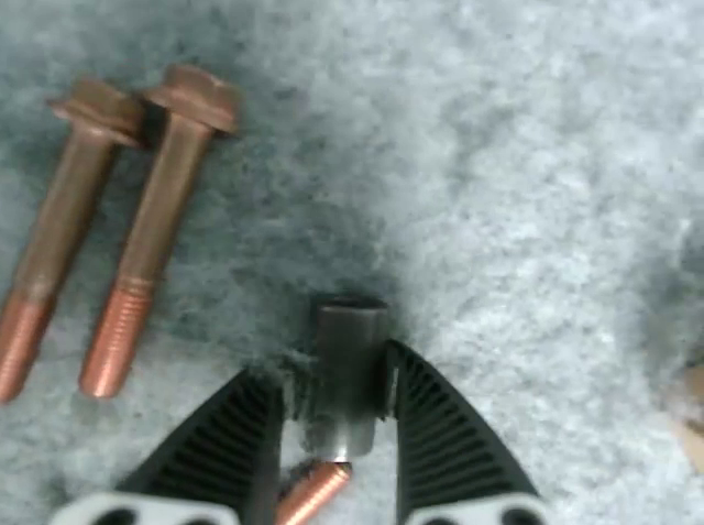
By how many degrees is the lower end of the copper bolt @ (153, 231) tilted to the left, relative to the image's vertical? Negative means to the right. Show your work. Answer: Ends: lower (94, 396); upper (209, 74)
Result: 20
